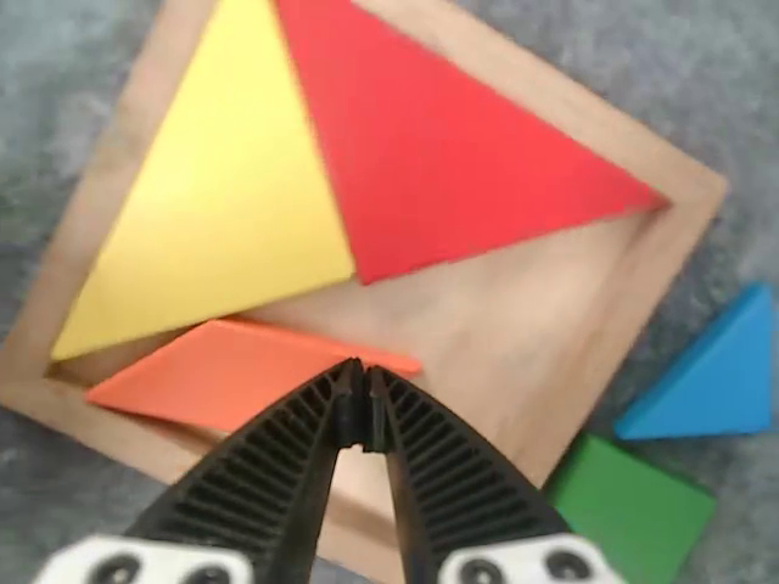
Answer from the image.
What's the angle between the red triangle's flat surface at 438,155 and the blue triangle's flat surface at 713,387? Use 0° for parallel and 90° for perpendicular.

4 degrees.

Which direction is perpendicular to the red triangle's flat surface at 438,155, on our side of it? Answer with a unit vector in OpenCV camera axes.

[0.04, 0.17, -0.98]

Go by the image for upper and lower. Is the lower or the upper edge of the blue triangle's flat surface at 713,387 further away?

Lower.

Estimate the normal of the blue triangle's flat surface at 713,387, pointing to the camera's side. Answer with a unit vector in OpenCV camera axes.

[-0.03, 0.15, -0.99]

